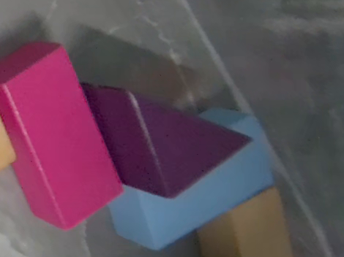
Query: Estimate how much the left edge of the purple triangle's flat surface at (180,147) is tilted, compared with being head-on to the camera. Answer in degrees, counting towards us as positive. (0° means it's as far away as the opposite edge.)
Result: 55
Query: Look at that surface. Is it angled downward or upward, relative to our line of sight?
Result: Down
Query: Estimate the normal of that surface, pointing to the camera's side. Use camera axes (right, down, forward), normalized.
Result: x=0.80, y=0.17, z=-0.57
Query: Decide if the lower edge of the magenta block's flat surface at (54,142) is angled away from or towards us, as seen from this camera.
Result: Away
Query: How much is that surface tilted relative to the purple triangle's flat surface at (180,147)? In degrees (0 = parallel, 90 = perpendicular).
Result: 2°
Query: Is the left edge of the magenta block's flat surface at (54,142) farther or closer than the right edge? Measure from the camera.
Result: Closer
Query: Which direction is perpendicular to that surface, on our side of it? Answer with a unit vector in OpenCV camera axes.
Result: x=0.79, y=0.18, z=-0.59
